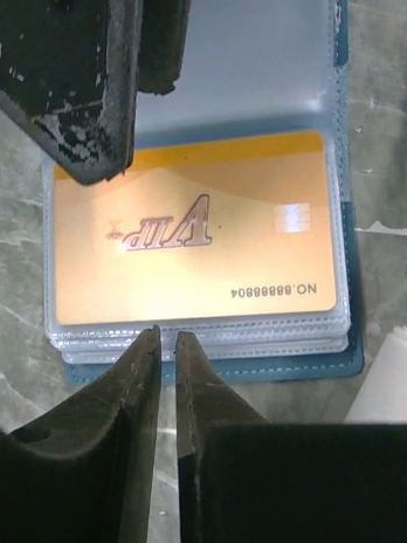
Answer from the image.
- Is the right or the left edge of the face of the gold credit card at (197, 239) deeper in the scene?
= left
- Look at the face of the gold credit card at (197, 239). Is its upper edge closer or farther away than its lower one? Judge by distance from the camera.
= farther away
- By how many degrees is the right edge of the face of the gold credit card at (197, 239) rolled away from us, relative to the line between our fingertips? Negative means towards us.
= -10
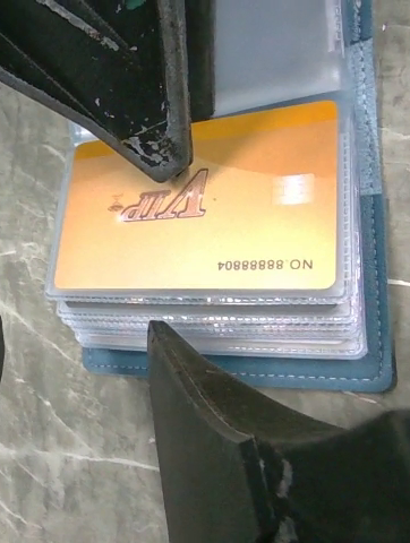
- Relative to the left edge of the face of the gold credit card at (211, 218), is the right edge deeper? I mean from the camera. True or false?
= false
